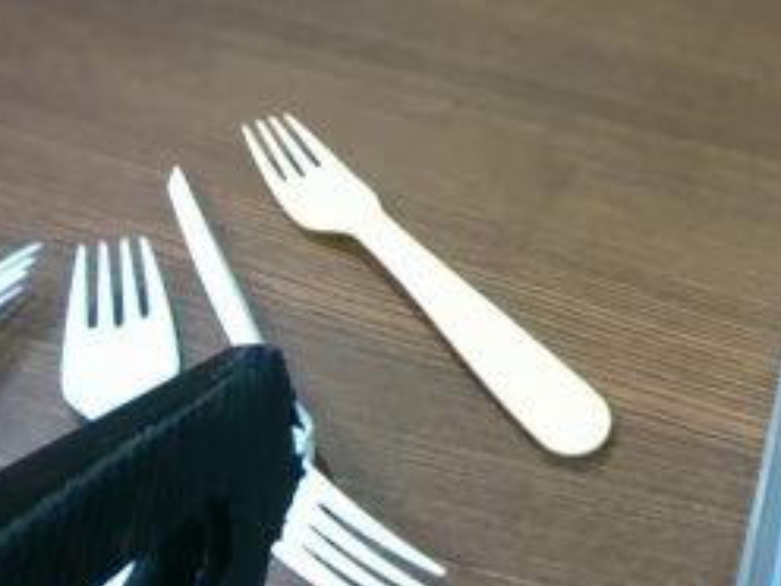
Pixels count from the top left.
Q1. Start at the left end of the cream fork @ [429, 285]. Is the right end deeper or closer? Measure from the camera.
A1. Closer.

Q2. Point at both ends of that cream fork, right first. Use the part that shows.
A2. [604, 440] and [249, 123]

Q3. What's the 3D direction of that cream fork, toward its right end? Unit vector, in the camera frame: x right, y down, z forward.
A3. (0.60, 0.58, -0.55)

